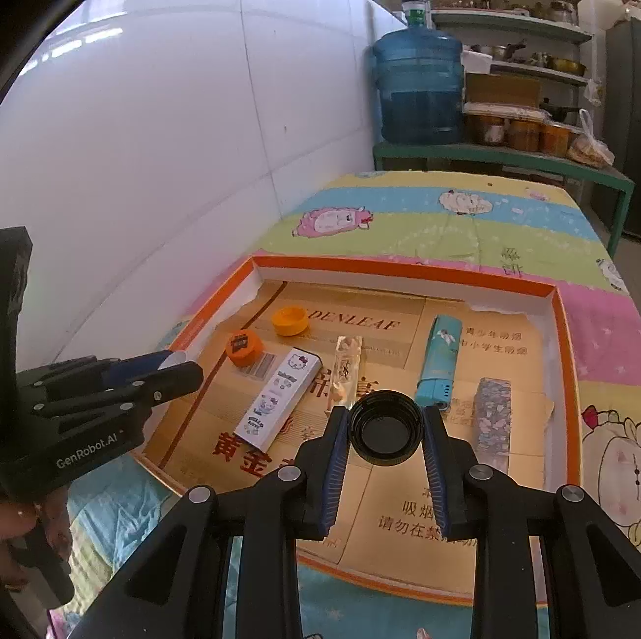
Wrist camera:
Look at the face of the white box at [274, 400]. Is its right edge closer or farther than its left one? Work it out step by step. Normal (right, down, forward): x=-0.23, y=-0.68, z=-0.70
Result: Closer.
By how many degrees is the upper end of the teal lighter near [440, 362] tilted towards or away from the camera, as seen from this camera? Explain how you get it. Ends: upper [448, 315]; lower [430, 408]
Axis, lower to upper (right, down, forward): x=0.41, y=-0.64, z=0.66
Result: Away by 43°.
